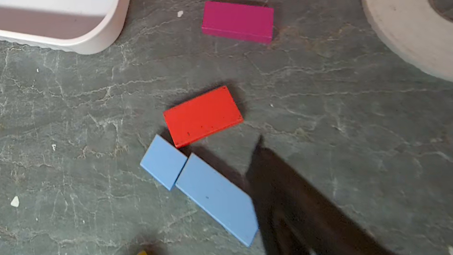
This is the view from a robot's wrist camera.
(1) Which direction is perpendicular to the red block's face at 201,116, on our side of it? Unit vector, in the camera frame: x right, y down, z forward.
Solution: [0.01, -0.12, -0.99]
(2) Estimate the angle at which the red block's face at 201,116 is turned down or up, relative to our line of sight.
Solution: 8° up
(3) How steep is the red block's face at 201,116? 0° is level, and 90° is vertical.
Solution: 2°
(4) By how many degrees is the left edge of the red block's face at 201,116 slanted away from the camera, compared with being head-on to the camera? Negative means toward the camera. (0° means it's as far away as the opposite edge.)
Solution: 3
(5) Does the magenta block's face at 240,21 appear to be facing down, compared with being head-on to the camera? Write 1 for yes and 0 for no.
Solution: 0
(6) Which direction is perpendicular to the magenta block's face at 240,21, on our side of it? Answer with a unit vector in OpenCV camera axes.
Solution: [0.00, -0.13, -0.99]
